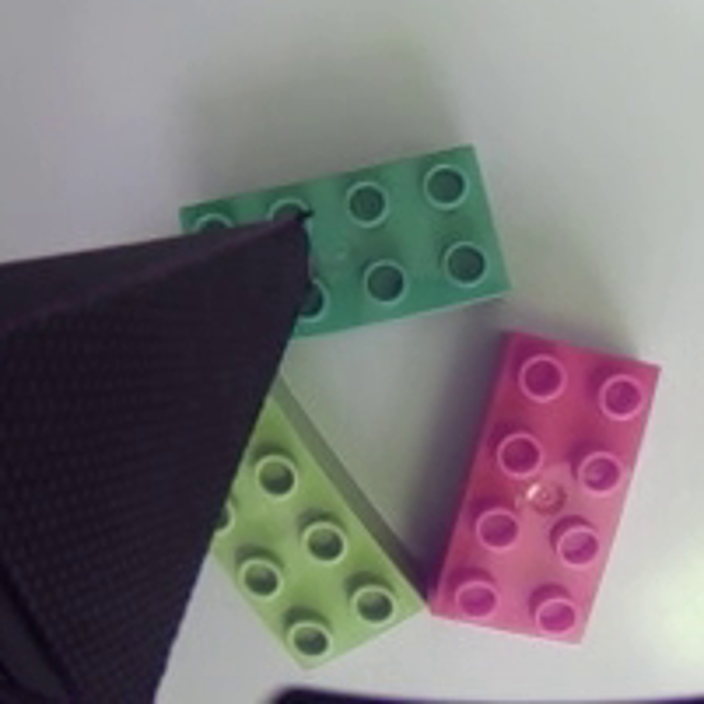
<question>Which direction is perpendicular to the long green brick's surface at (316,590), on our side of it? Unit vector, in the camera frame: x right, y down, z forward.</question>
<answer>x=-0.06, y=0.01, z=-1.00</answer>
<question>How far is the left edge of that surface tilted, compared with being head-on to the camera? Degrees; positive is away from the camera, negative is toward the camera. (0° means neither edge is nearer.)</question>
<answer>6</answer>
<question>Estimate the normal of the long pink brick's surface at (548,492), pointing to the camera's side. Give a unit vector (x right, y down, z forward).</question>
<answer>x=-0.11, y=0.05, z=-0.99</answer>
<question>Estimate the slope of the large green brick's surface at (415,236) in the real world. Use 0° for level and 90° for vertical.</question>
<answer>2 deg</answer>
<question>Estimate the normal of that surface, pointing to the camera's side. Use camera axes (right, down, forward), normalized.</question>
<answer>x=-0.11, y=0.00, z=-0.99</answer>
